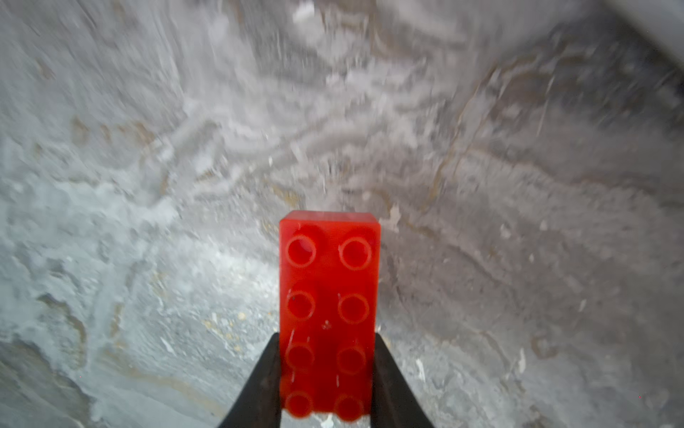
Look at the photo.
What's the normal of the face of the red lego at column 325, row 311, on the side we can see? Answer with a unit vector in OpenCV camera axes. [0.01, 0.10, -0.99]
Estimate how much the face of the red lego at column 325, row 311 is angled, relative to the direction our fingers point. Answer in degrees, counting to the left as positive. 4
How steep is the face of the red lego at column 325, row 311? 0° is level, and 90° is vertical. 3 deg
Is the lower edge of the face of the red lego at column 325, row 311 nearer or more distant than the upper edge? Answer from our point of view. More distant
